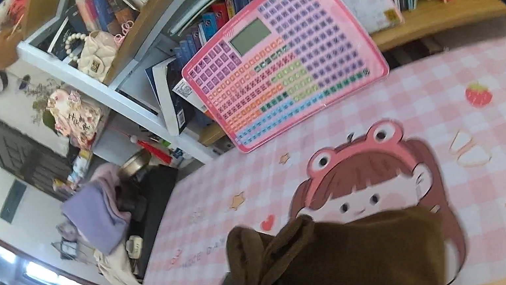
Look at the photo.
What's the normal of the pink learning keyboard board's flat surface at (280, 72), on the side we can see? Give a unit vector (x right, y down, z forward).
(-0.41, 0.36, -0.84)
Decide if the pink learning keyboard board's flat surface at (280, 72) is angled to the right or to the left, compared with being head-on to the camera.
left
